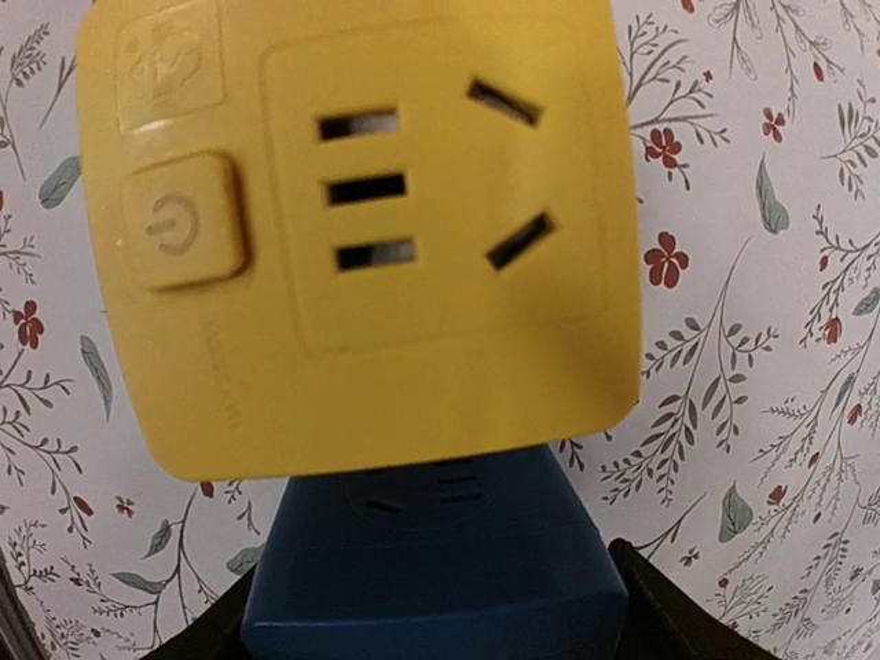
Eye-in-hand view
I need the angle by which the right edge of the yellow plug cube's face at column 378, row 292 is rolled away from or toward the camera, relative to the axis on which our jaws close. 6° away.
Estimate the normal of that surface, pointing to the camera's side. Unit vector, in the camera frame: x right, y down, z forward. (0.10, 0.27, -0.96)
